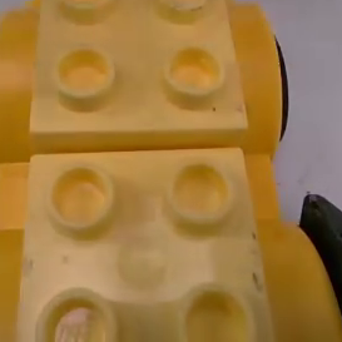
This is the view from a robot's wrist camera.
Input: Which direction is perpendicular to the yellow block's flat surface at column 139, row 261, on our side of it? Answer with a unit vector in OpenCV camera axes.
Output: (0.08, -0.33, -0.94)
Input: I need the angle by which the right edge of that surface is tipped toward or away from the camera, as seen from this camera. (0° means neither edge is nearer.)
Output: 1 degree away
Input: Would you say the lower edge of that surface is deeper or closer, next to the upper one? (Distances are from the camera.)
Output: closer
